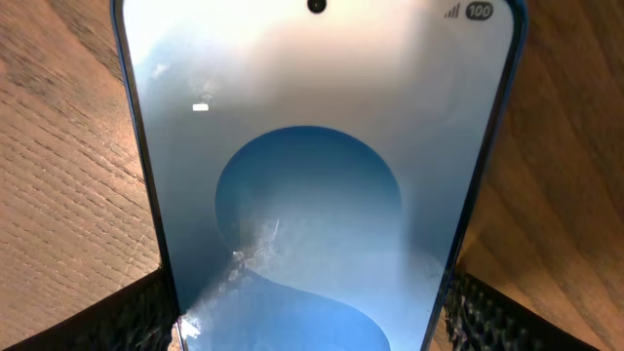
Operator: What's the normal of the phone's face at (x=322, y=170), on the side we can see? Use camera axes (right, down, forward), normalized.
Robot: [-0.03, 0.43, -0.90]
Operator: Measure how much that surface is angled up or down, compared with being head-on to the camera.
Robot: down by 24 degrees
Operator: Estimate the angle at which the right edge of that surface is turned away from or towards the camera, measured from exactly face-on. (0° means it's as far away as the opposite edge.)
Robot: 0 degrees
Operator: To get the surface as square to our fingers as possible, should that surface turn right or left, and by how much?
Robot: turn it right by 1 degree
